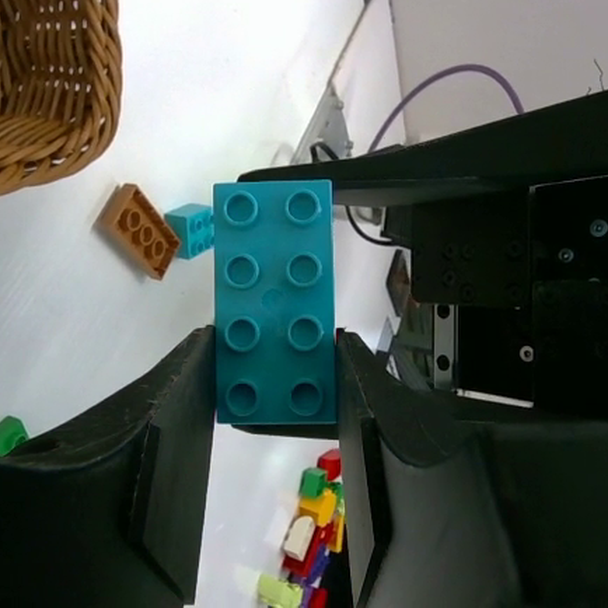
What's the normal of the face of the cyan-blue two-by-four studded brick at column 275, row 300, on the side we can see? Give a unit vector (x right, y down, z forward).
[-0.01, 0.00, -1.00]
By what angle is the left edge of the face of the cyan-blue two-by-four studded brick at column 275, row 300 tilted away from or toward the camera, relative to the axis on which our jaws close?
1 deg away from the camera.
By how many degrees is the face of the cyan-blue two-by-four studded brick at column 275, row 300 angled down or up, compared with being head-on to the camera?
0 deg.
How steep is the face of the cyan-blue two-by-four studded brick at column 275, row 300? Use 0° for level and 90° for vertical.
68 deg.
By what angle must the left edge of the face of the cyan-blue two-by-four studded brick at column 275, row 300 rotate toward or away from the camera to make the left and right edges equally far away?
Turn it 4 deg toward the camera.
